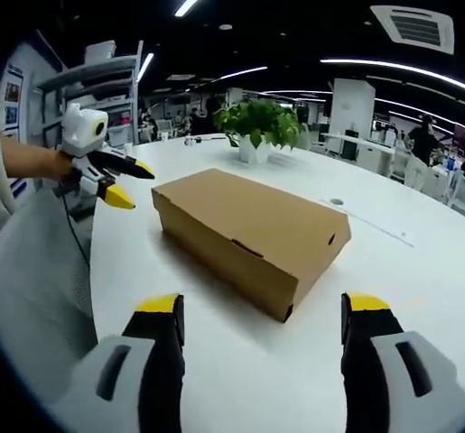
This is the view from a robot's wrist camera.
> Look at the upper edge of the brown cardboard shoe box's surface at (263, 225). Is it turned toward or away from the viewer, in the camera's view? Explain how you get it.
Normal (right, down, forward): (-0.03, -0.85, -0.52)
Result: Away
